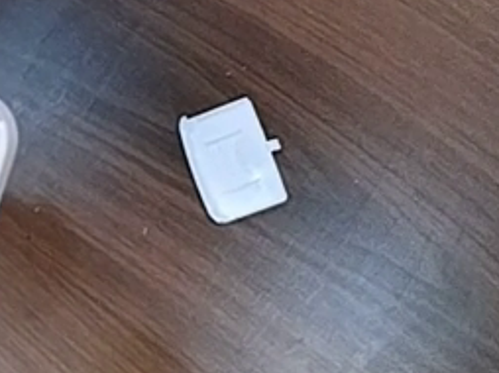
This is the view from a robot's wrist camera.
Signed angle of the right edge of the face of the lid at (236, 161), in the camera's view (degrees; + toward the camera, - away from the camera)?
0
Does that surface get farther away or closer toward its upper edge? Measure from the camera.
Farther away.
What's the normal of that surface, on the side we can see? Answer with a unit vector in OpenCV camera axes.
(0.02, -0.26, -0.97)
